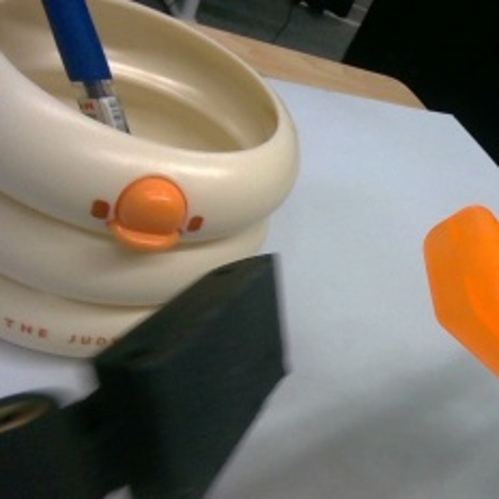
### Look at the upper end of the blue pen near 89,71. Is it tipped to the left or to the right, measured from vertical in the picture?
Left.

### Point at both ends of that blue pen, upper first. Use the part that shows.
61,0 and 113,134

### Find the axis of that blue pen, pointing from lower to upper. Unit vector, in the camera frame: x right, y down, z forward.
[-0.22, -0.90, -0.39]

